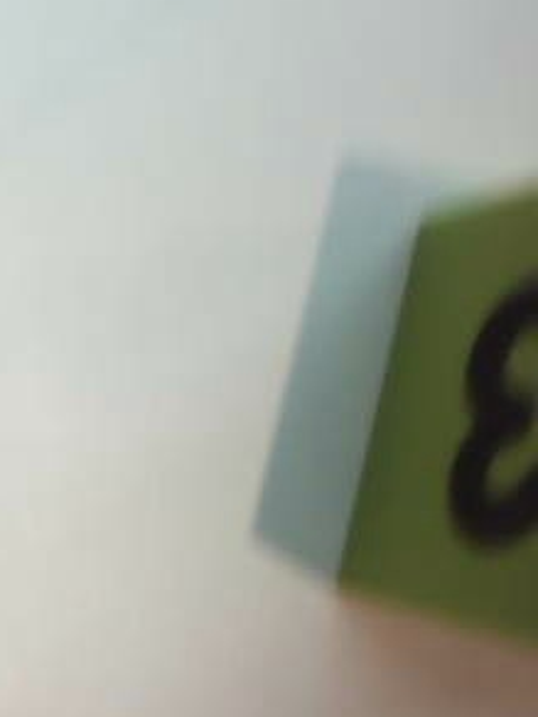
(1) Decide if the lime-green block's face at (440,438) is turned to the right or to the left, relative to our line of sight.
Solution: Left
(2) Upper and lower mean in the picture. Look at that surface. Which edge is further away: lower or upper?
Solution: Upper
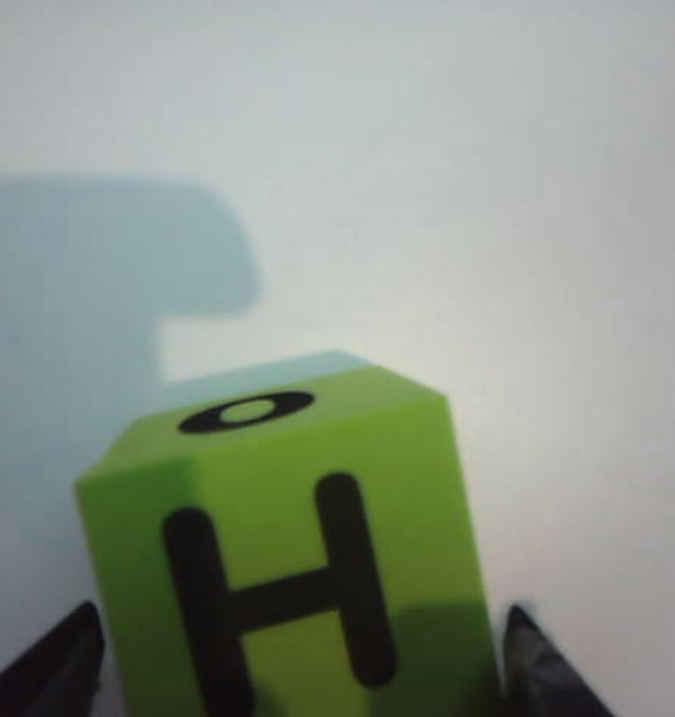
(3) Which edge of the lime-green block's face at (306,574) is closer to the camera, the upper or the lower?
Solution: Upper
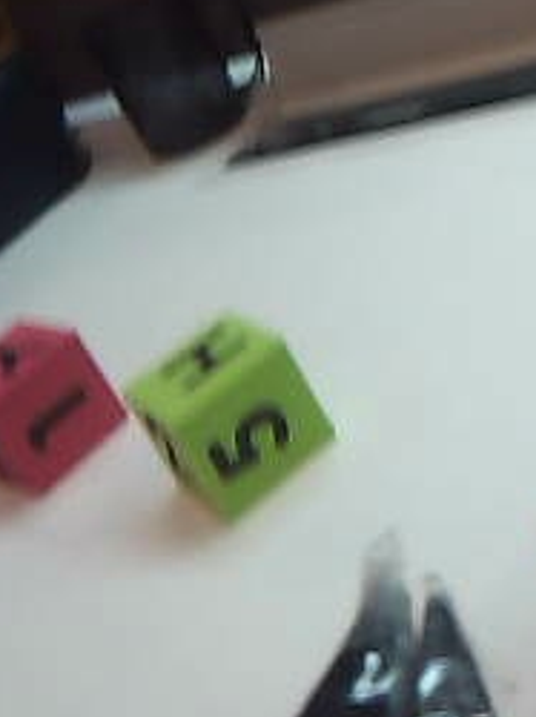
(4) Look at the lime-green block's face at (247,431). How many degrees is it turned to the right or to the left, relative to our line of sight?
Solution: 26° right
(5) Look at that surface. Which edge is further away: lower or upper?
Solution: Lower
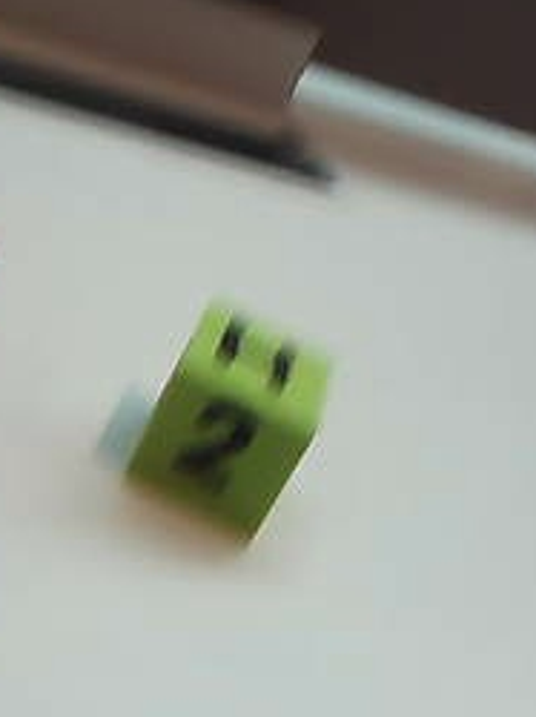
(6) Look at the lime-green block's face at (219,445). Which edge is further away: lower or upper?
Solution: Lower
